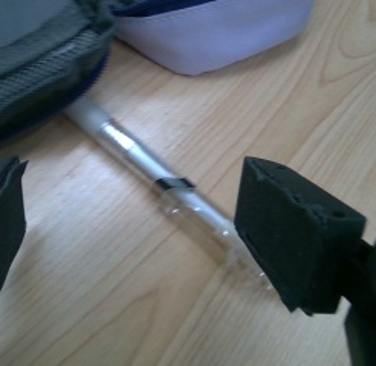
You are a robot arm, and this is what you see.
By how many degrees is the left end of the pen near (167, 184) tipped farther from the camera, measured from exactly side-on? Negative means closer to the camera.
3

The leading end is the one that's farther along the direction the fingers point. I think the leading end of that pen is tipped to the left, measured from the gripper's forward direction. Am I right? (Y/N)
Y

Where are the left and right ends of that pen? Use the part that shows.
(73, 101) and (270, 277)

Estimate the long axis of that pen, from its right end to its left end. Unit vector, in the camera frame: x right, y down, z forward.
[-0.74, -0.67, 0.01]

